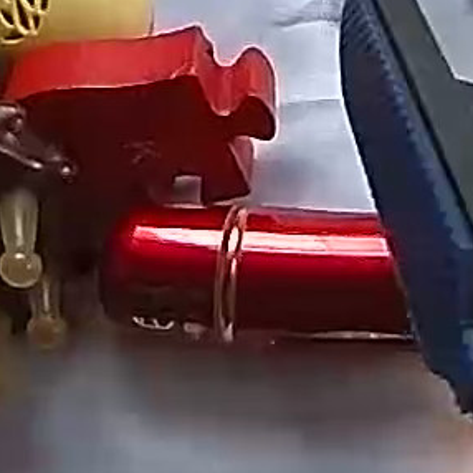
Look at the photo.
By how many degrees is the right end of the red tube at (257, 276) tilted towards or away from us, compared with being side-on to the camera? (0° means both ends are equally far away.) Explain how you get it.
Ends: right (415, 281); left (101, 262)
Axis, left to right (right, down, forward): (0.99, 0.08, -0.14)
Result: 7 deg towards
